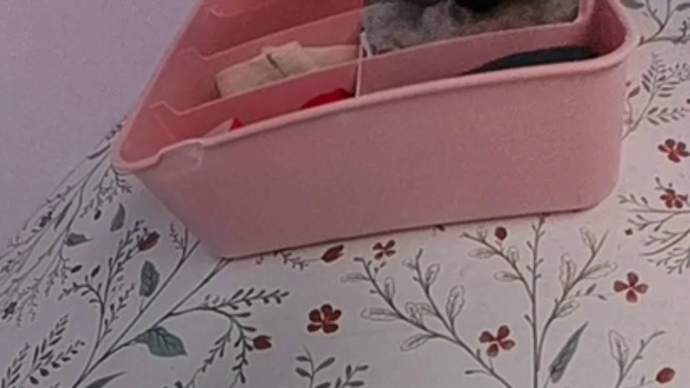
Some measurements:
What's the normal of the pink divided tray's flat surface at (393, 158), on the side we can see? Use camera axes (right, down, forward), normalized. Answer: [-0.06, 0.75, -0.66]
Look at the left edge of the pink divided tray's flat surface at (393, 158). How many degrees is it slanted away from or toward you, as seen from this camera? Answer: away from me by 1°
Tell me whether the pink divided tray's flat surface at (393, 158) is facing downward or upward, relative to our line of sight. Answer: downward
